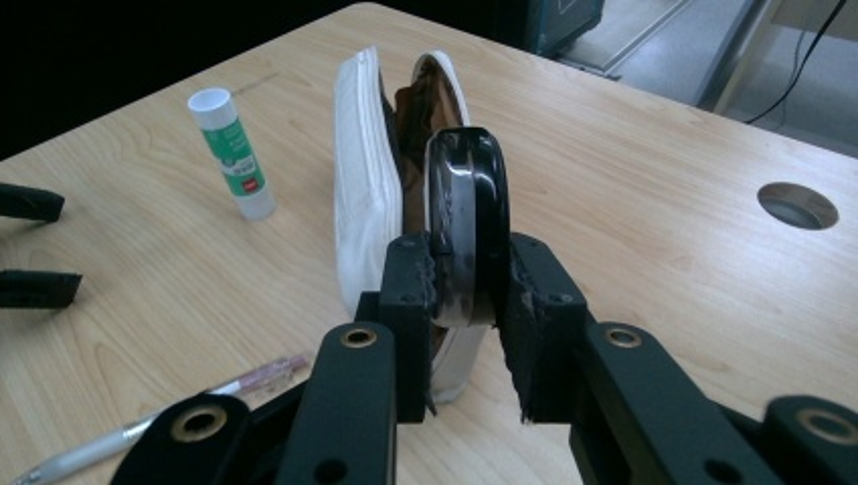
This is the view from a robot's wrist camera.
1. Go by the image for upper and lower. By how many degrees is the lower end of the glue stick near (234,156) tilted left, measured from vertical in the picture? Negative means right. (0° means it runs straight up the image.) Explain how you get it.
Ends: lower (263,218); upper (204,90)
Result: -25
